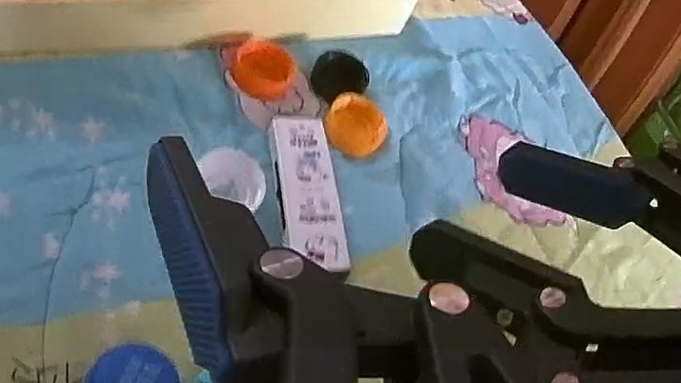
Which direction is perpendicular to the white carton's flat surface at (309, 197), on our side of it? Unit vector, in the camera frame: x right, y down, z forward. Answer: x=0.38, y=-0.53, z=-0.76
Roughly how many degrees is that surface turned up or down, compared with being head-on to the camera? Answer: 34 degrees up.
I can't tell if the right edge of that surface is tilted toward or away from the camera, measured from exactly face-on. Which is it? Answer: Away.
